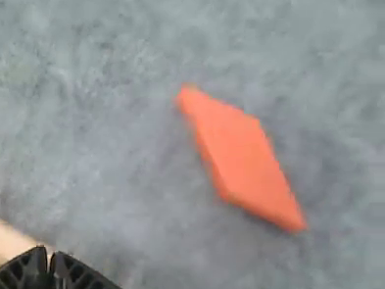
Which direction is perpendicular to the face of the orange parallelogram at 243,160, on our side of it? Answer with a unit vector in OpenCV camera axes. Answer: (0.39, -0.34, -0.86)
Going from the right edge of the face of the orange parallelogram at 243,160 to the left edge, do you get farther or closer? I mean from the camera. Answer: closer
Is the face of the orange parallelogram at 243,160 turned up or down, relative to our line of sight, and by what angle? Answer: up by 20°
